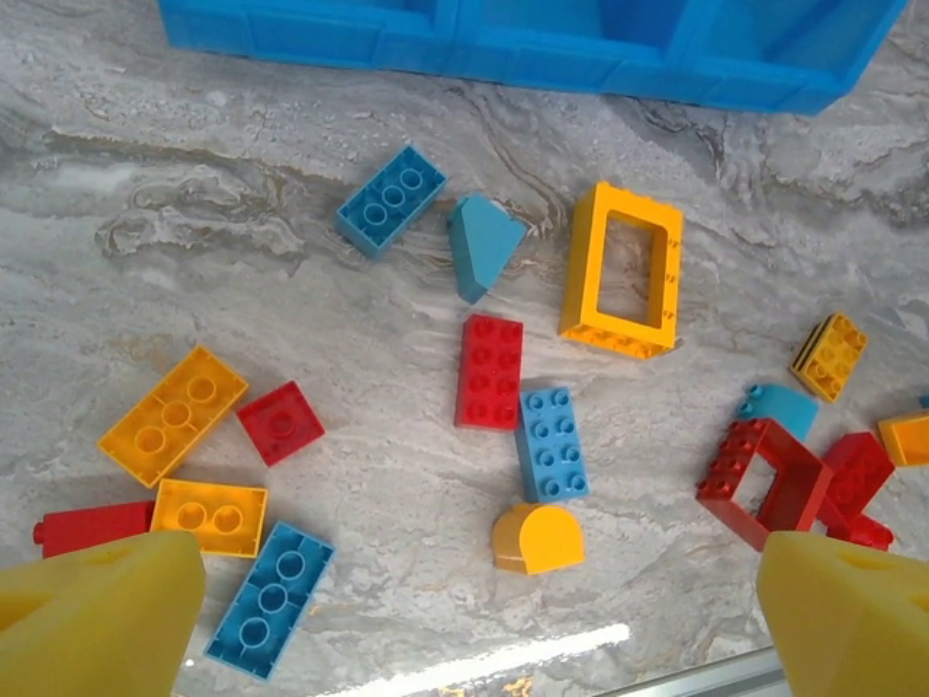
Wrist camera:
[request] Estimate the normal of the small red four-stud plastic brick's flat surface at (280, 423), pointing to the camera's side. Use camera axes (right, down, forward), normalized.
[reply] (0.37, -0.16, -0.92)
